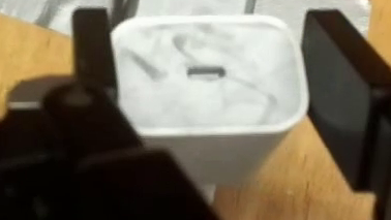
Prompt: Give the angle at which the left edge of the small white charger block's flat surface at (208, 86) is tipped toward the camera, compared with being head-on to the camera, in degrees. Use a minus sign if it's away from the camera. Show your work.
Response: Normal (right, down, forward): x=0.05, y=-0.33, z=-0.94
Result: 4

